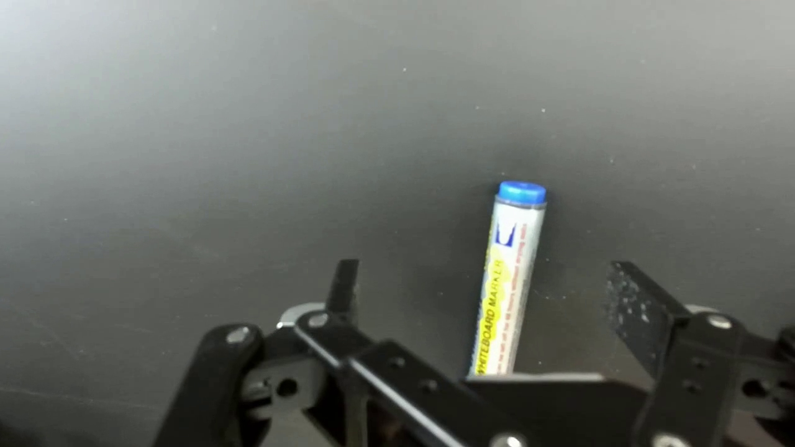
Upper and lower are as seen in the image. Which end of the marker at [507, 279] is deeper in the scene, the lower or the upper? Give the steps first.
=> Ends: lower [488, 379]; upper [525, 182]
Axis, upper to lower (right, down, forward): [-0.11, 0.95, 0.28]
Result: Lower.
